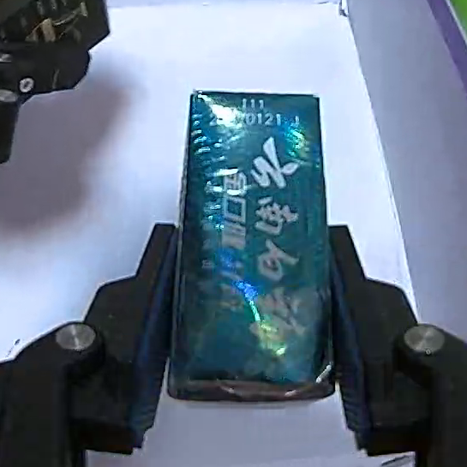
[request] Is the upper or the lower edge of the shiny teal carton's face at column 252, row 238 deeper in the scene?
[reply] Upper.
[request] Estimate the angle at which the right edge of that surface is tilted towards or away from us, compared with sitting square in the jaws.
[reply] 1 degree towards.
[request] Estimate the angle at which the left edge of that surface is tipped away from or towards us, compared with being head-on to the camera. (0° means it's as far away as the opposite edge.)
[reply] 0 degrees.
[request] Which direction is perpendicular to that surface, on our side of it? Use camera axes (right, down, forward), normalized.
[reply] [-0.04, -0.33, -0.94]
